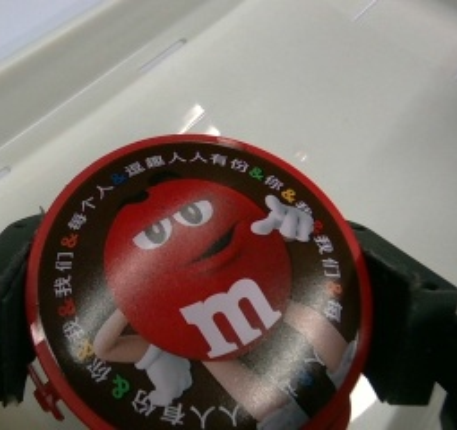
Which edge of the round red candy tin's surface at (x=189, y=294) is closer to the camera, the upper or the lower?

the lower edge

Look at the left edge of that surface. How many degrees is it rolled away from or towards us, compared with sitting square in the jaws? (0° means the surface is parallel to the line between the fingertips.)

3 degrees towards us

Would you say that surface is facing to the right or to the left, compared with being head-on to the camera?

to the right

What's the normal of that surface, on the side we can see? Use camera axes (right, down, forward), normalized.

x=0.23, y=-0.40, z=-0.89

